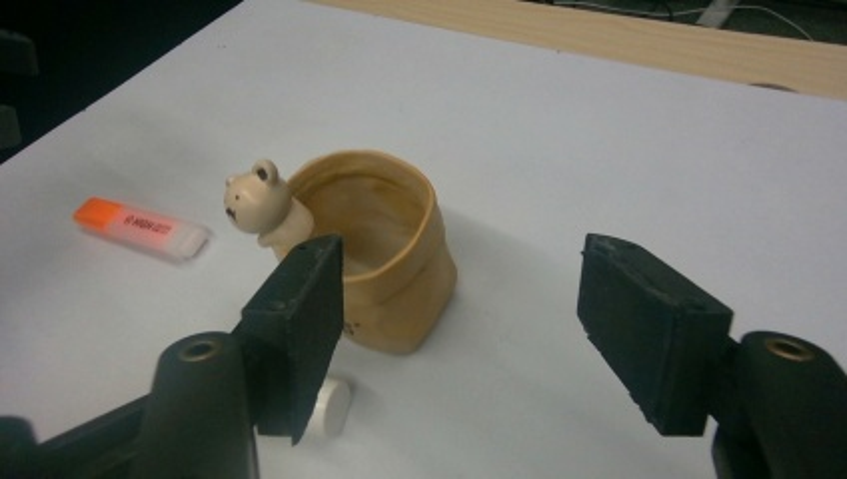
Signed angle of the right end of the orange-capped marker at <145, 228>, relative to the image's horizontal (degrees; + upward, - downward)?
-16
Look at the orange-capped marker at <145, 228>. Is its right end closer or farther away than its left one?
Closer
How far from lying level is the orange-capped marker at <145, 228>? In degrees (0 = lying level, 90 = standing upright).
1 deg
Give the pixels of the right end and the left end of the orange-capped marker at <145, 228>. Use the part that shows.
<205, 246> and <77, 208>
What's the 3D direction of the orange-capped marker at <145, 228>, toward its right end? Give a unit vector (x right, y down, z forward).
[0.91, 0.21, -0.35]
